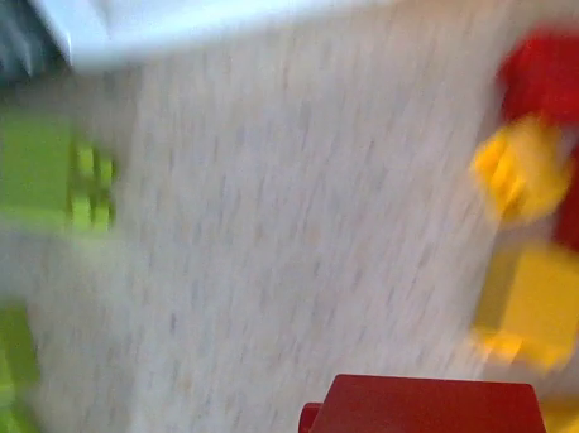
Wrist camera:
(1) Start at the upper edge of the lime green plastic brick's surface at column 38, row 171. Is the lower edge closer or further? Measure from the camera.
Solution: Closer
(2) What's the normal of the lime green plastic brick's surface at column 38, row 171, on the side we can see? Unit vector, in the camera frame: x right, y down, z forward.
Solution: (-0.04, -0.15, -0.99)
